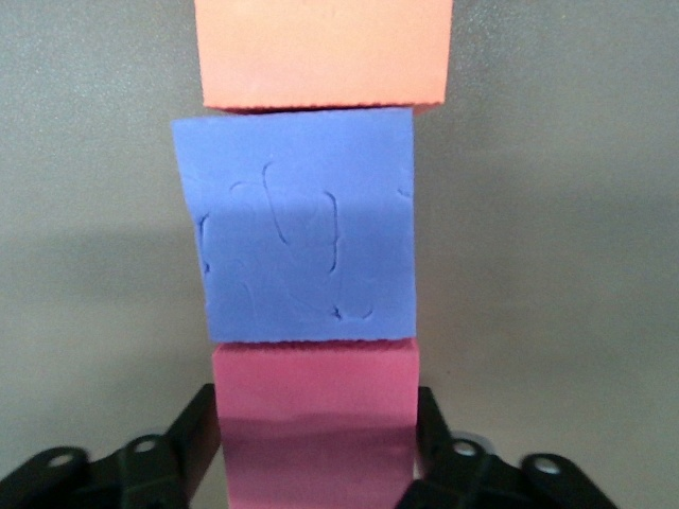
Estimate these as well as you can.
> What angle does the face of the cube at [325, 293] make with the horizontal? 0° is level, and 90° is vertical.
2°
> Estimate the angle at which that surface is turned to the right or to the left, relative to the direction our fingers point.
3° left
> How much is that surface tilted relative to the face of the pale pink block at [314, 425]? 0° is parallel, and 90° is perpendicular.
3°
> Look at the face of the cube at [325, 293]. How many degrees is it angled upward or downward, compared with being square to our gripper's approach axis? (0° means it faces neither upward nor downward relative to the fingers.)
11° down
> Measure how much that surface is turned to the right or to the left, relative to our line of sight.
5° left
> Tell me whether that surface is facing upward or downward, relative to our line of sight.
down
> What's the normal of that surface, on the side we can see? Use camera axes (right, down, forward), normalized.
x=-0.05, y=0.27, z=-0.96
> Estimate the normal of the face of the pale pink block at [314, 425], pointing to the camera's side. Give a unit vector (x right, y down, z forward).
x=-0.03, y=0.22, z=-0.98
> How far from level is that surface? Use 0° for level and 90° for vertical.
2°
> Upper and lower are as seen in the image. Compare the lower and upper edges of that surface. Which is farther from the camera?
lower
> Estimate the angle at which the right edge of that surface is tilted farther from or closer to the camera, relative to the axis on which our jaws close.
2° closer
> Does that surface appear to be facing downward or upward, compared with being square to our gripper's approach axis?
down
